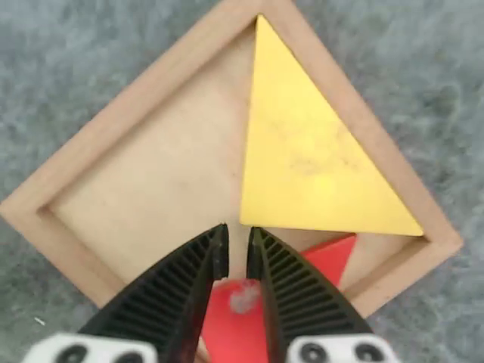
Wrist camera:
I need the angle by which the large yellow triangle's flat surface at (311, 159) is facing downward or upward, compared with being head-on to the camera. 10 deg down
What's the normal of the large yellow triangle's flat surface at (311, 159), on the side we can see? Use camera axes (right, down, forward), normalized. x=0.01, y=0.23, z=-0.97
